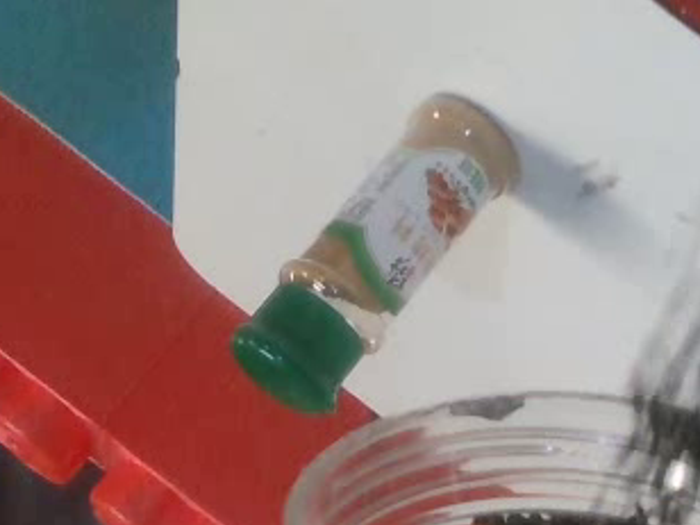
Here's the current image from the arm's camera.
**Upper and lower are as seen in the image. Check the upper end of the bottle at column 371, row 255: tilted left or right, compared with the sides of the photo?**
right

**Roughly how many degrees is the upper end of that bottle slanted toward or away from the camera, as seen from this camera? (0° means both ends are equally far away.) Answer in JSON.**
{"direction": "away", "degrees": 21}

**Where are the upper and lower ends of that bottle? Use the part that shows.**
column 487, row 115 and column 262, row 386

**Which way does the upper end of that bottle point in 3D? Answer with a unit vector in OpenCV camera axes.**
[0.61, -0.72, 0.34]

